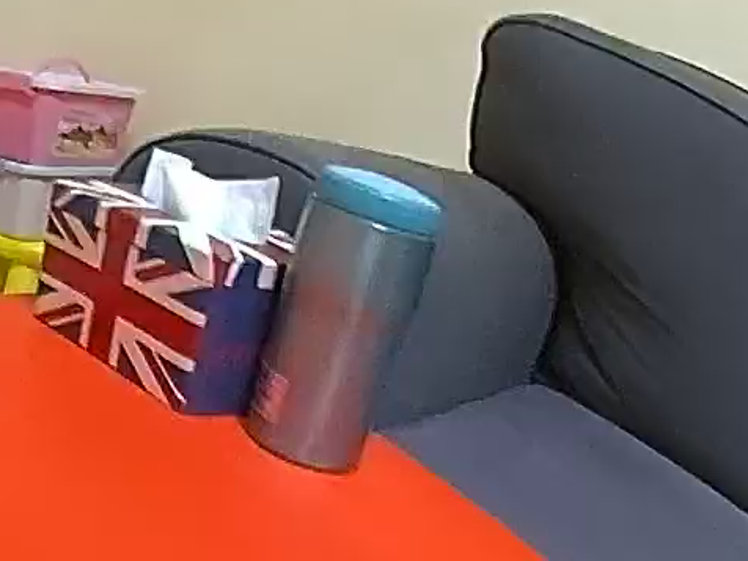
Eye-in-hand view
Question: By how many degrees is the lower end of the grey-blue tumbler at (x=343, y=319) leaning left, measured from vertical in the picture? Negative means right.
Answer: 18

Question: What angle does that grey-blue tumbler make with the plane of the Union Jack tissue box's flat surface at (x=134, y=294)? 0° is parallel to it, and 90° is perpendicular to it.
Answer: 1°

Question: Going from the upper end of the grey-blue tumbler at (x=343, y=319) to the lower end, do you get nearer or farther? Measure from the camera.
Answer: farther

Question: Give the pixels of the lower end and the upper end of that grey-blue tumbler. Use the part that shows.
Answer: (x=295, y=462) and (x=388, y=177)

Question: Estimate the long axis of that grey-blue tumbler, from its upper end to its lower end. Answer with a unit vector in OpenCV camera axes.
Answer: (-0.33, 0.93, 0.18)

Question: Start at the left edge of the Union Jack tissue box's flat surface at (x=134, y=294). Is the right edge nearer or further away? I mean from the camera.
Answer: nearer

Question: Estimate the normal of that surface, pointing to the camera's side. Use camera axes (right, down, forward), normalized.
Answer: (-0.64, -0.05, -0.77)

